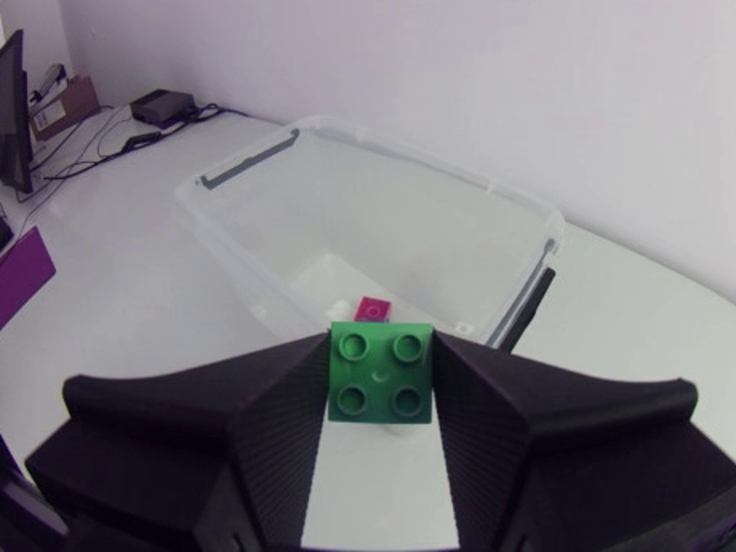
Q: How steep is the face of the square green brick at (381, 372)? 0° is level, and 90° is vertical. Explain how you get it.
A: Normal (right, down, forward): (-0.06, -0.10, -0.99)
Up: (-0.04, -0.66, -0.75)
Result: 36 degrees
